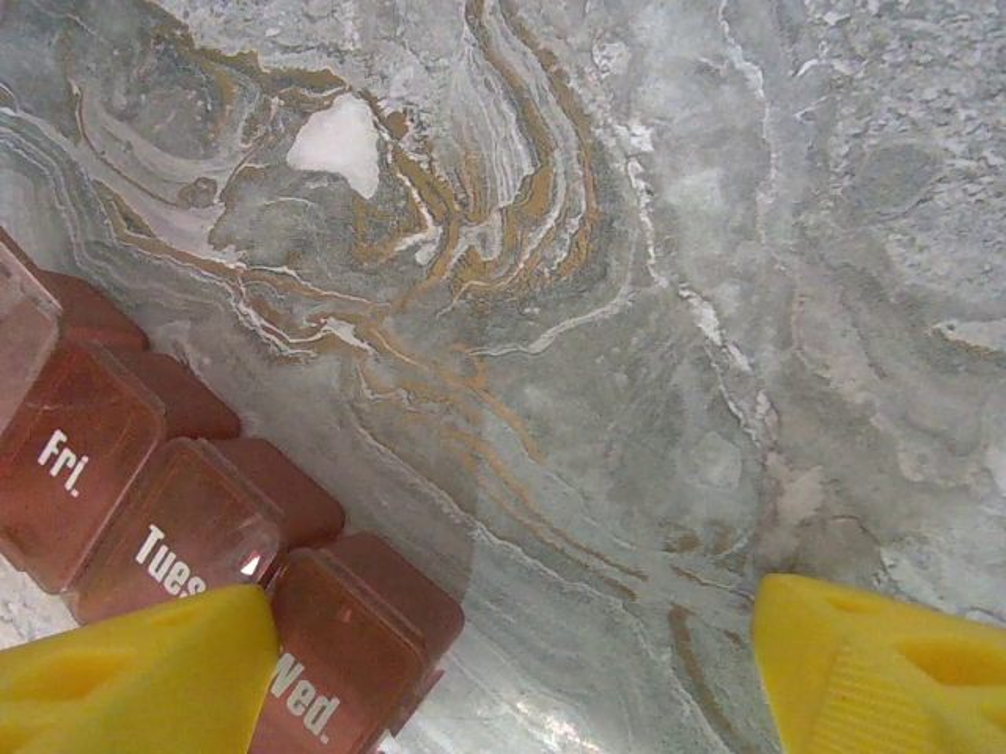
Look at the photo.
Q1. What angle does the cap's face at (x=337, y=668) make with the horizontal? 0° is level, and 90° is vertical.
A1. 3 degrees.

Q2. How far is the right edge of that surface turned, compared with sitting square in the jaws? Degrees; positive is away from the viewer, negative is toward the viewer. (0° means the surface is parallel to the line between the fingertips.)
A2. -13

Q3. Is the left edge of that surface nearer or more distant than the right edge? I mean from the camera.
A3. More distant.

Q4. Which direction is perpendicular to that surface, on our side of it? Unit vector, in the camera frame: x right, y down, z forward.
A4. x=-0.23, y=-0.01, z=-0.97

